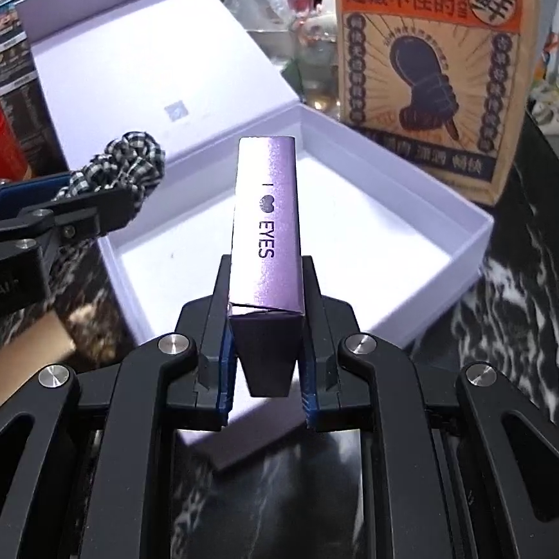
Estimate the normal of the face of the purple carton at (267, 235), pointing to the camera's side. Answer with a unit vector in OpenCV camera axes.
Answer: x=-0.06, y=-0.42, z=-0.91
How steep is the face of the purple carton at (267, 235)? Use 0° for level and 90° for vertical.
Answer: 12 deg
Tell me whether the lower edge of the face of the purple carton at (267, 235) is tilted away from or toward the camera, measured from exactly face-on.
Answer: toward
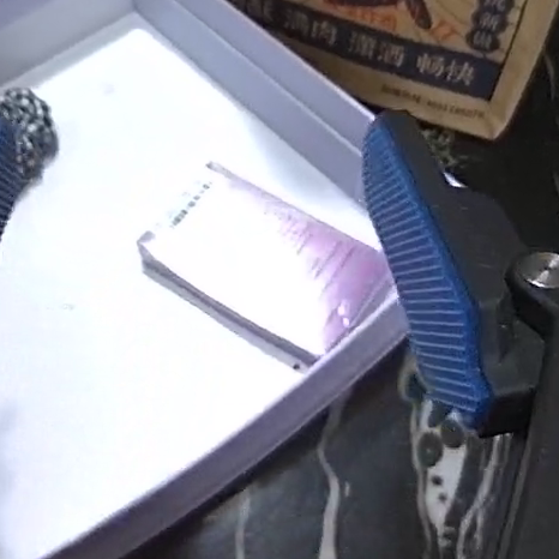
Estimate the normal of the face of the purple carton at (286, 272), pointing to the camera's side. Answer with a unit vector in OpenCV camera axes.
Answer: x=-0.05, y=-0.40, z=-0.92
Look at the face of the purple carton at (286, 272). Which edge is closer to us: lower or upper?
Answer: the lower edge
